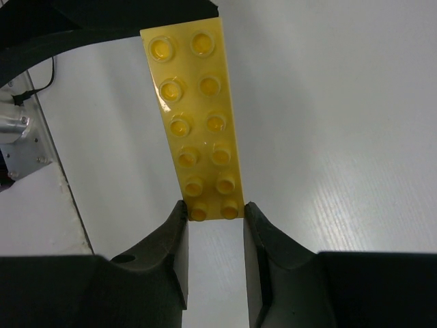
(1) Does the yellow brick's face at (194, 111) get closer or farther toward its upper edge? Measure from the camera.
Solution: closer
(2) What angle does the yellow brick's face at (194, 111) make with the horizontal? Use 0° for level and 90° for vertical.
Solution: 28 deg
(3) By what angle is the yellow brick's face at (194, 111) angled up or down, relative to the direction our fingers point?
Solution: 21 deg up
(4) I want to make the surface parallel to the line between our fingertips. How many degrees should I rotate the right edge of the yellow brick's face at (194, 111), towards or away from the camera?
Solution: turn it 1 deg away from the camera
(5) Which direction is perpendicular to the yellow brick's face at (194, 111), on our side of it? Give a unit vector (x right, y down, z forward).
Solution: (-0.02, 0.45, -0.89)
